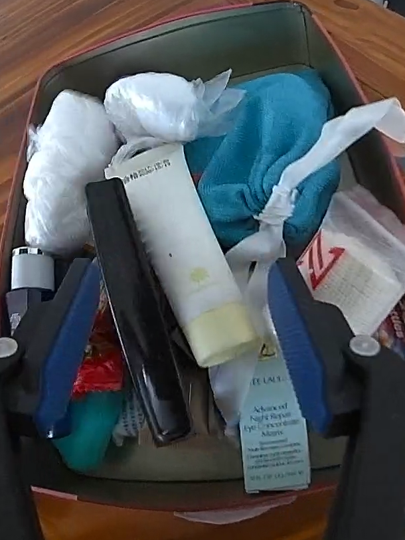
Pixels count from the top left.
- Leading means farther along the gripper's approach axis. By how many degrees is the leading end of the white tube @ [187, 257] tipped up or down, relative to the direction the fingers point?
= 31° up
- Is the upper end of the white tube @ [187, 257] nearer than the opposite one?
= no
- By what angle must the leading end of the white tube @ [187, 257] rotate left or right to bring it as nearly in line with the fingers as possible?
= turn it 22° right
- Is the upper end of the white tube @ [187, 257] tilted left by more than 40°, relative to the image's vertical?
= no
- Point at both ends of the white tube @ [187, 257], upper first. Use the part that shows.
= [143, 152] and [232, 360]
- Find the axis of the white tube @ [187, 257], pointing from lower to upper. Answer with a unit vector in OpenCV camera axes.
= (-0.36, -0.82, 0.45)
